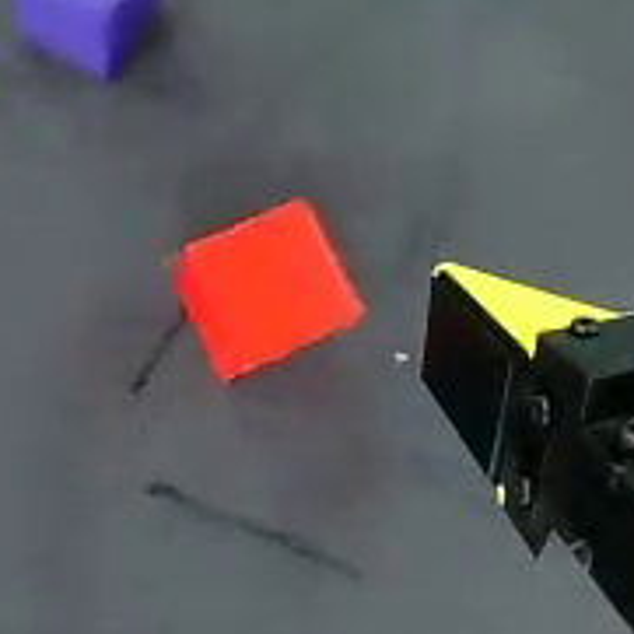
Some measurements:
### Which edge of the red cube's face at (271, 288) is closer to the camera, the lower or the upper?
The lower edge.

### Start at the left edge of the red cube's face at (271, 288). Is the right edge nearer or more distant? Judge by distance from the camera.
More distant.

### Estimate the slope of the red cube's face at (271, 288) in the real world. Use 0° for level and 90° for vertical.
2 degrees.

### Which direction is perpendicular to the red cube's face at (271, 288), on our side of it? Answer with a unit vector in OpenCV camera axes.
x=0.24, y=-0.15, z=-0.96

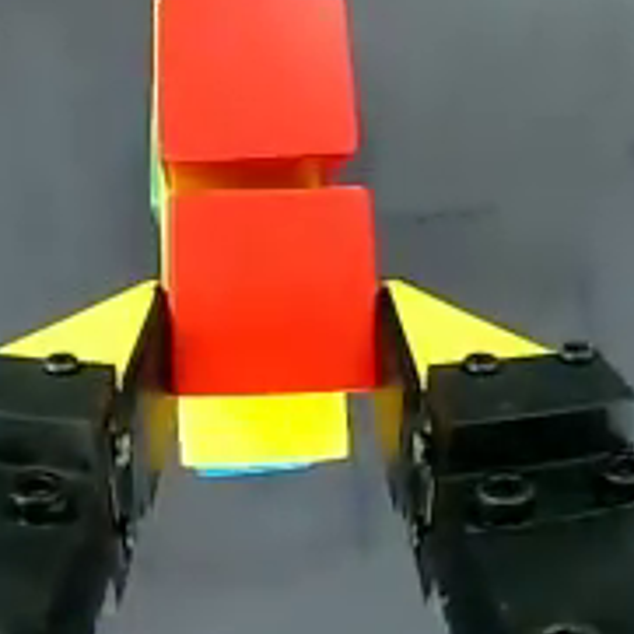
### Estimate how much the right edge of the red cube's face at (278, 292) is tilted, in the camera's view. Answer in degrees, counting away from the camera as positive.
1

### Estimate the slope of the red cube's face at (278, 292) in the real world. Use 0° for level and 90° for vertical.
5 degrees.

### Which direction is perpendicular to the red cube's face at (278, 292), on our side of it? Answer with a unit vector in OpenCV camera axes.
x=0.07, y=0.02, z=-1.00

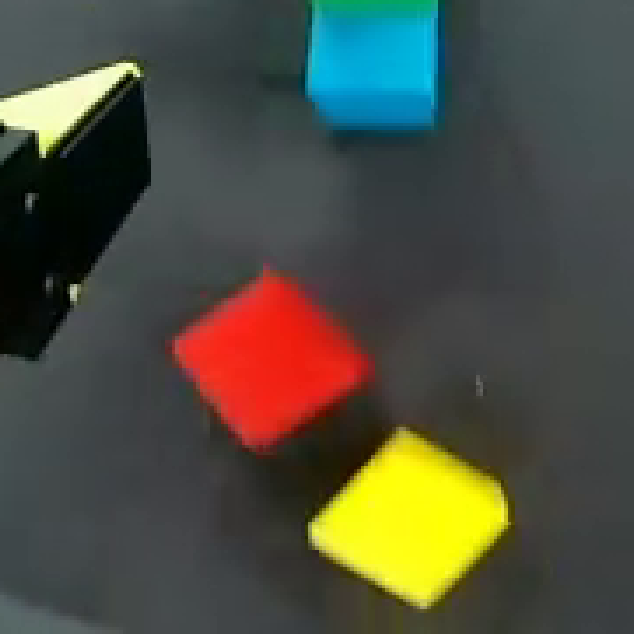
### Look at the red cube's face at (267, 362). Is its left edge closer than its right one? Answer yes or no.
No.

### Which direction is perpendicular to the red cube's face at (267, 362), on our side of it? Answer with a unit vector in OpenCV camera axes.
x=-0.22, y=0.00, z=-0.97

